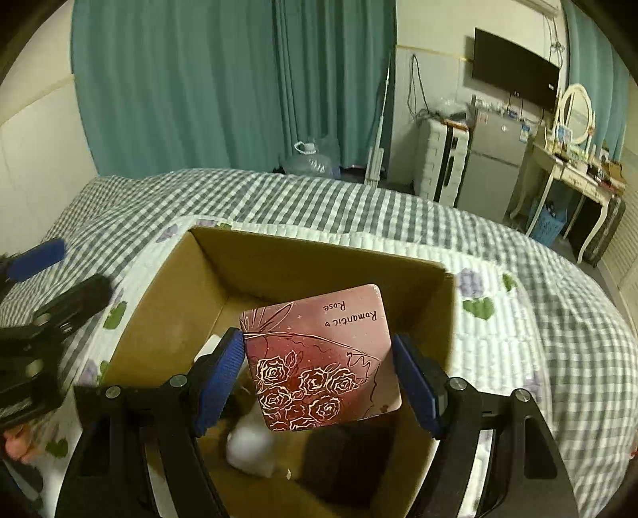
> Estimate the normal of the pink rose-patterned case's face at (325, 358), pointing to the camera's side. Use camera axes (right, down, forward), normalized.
x=-0.07, y=-0.28, z=-0.96
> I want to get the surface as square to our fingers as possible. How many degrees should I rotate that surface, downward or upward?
turn it down by 29 deg
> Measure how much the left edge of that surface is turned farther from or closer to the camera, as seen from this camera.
farther by 3 deg
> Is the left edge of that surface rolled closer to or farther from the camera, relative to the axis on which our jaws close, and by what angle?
farther by 4 deg
